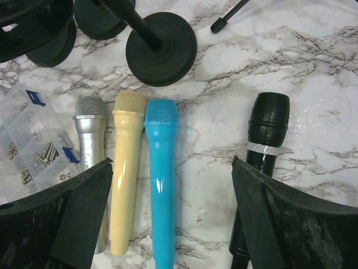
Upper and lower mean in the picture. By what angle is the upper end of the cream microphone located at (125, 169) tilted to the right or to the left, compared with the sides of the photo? To the right by 5 deg
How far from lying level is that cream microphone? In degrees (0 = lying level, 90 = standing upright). 5 deg
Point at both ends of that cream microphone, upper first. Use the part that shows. (132, 91) and (118, 255)
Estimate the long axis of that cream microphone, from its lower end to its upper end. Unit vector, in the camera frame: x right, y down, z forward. x=0.11, y=-0.99, z=-0.06
